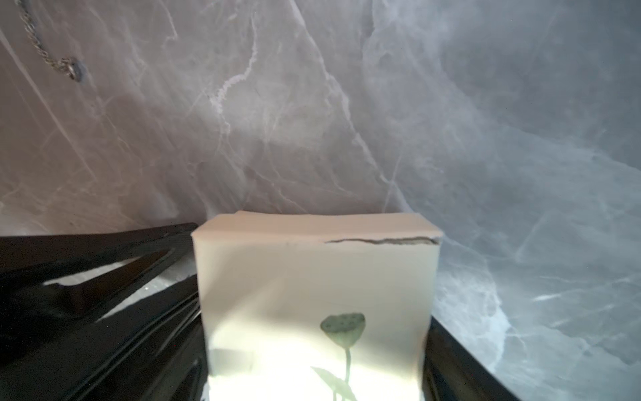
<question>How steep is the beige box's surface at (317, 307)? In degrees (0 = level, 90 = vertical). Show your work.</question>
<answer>Normal (right, down, forward): (0.00, 0.17, -0.98)
Up: (-0.08, 0.23, -0.97)
Result: 6°.</answer>
